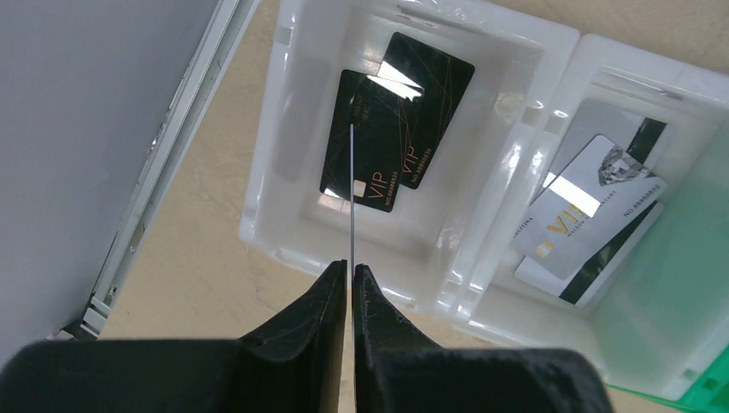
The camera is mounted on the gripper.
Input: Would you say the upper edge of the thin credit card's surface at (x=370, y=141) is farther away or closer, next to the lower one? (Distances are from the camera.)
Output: closer
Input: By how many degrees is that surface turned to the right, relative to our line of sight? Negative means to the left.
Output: -11
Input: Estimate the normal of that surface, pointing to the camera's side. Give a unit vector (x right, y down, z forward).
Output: [-0.21, 0.33, -0.92]
